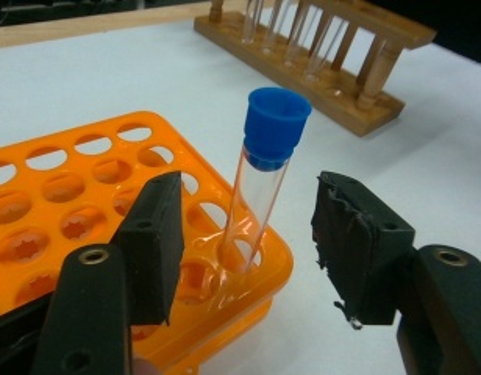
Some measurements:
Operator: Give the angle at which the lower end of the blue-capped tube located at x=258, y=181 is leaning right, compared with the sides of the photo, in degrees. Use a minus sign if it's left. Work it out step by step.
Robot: Ends: lower x=232, y=271; upper x=284, y=89
Result: -16
